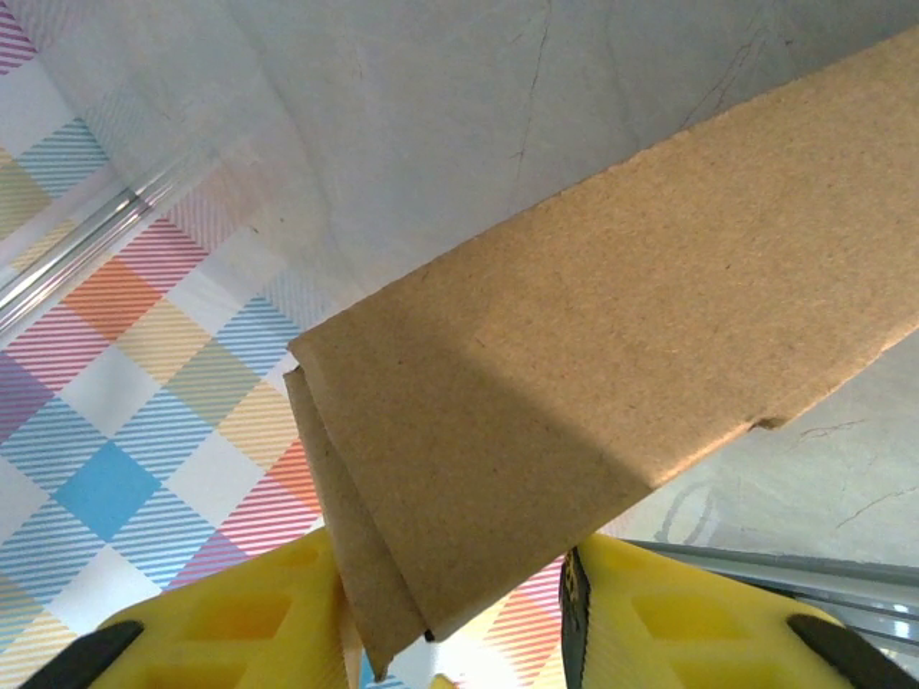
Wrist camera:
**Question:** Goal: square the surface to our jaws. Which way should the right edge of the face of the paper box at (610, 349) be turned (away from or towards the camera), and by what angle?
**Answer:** Turn it away from the camera by 4°.

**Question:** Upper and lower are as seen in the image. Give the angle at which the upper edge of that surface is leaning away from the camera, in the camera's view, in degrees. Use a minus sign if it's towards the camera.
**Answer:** 29

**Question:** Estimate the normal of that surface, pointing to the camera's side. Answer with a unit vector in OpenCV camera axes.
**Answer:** x=-0.08, y=-0.49, z=-0.87

